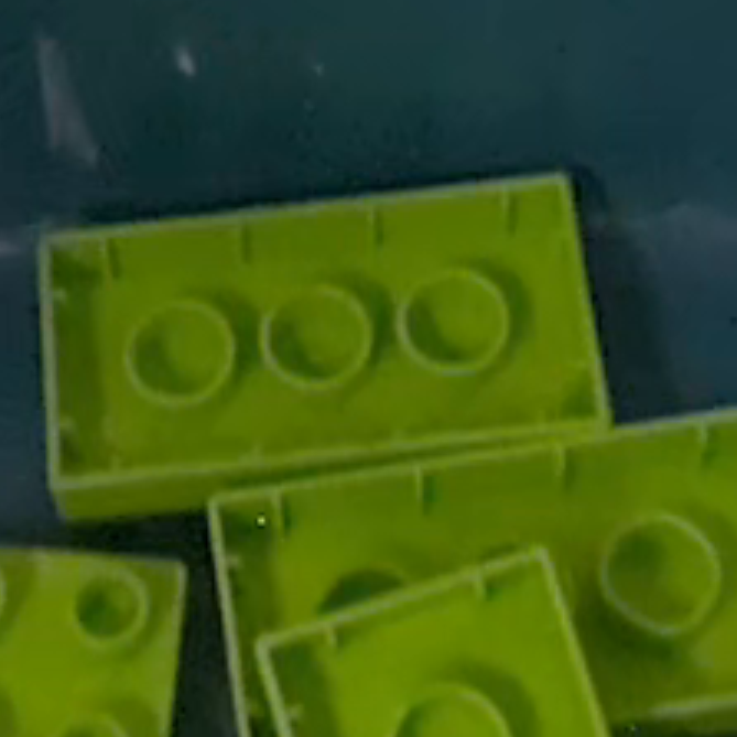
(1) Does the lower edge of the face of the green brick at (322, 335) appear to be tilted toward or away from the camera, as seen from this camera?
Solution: Toward the camera
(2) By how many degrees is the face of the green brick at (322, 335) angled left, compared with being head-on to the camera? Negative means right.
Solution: 1
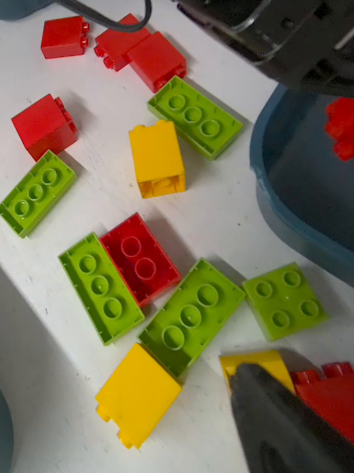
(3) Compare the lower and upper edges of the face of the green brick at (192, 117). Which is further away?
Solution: The upper edge
